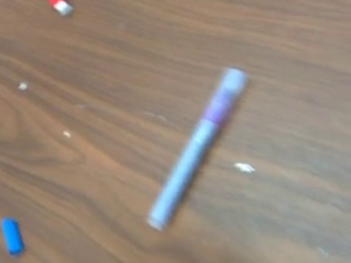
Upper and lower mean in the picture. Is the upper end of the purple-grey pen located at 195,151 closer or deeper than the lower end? deeper
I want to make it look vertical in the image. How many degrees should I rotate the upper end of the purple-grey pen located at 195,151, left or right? turn it left by 29 deg
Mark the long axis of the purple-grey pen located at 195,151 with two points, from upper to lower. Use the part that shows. 239,70 and 152,227
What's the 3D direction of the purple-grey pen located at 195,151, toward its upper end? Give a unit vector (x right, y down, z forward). (0.44, -0.88, 0.17)
